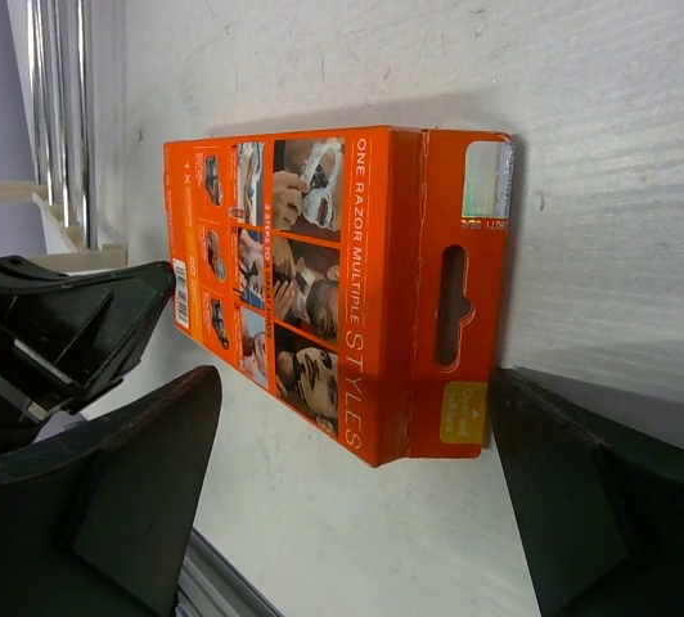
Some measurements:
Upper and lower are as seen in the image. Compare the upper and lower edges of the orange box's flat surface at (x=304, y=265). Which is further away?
Lower.
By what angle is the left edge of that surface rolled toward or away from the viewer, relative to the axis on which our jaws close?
52° away.
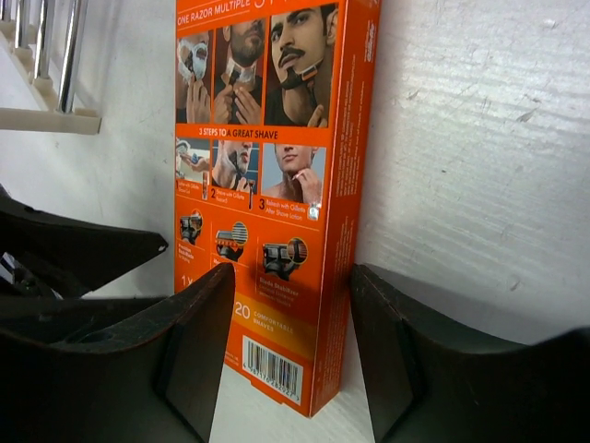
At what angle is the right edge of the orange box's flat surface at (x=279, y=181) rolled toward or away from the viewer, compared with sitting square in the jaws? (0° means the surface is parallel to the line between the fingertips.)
40° toward.
